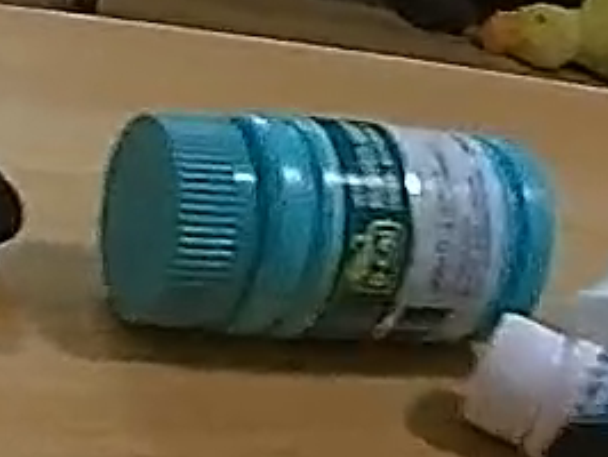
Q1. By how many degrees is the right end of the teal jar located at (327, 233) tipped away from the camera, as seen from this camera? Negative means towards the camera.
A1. 25

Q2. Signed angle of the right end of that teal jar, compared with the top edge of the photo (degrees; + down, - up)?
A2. 2

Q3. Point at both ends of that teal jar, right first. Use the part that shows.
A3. (554, 239) and (99, 225)

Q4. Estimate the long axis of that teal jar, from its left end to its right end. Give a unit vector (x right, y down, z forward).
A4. (0.92, 0.03, 0.40)

